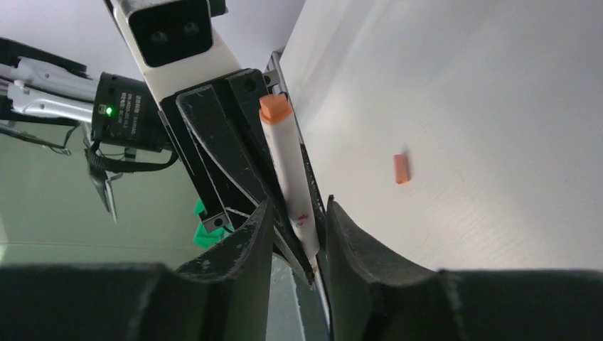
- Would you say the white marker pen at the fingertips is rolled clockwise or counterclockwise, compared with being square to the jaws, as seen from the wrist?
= Counterclockwise
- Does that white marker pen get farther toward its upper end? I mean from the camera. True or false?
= False
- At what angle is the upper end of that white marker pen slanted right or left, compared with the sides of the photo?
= 14° left
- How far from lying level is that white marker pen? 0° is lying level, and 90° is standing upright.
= 33°
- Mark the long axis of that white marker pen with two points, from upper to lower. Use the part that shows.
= column 272, row 94 and column 315, row 271
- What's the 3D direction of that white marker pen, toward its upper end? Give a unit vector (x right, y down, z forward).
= (-0.17, -0.76, -0.63)
